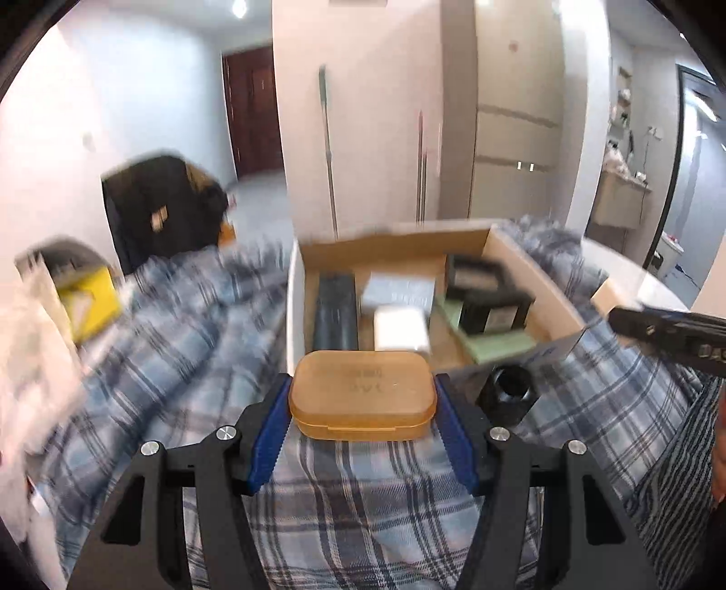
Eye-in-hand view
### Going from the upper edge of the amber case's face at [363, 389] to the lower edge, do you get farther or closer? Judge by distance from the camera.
closer

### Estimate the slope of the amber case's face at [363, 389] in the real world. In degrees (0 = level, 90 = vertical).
4 degrees

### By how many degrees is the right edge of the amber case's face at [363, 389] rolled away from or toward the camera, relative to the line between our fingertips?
2 degrees toward the camera

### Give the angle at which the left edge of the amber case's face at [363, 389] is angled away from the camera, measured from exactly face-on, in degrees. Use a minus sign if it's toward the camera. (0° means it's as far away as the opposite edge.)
2

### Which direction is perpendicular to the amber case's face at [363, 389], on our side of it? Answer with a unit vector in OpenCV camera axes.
x=-0.02, y=-0.80, z=-0.60

